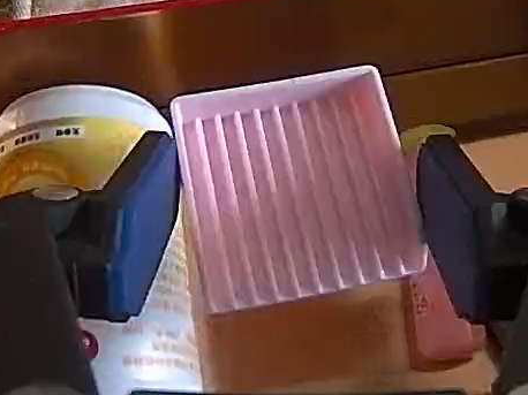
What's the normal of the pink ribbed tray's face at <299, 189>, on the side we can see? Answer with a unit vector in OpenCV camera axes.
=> (-0.05, -0.23, -0.97)
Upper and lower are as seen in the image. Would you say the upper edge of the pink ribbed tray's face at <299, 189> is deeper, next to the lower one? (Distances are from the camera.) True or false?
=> True
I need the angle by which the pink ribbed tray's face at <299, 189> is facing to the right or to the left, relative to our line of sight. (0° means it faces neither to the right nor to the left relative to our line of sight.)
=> To the left by 1 degree
